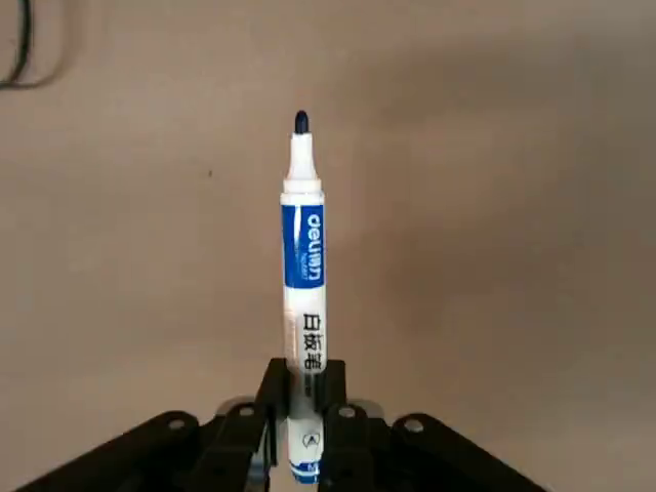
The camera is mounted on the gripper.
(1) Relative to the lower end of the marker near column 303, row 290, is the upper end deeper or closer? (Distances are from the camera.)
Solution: Closer
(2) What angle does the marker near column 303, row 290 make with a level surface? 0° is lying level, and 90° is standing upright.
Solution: 10 deg
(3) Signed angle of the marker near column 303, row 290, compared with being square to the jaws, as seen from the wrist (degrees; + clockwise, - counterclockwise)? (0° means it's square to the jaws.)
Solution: 0
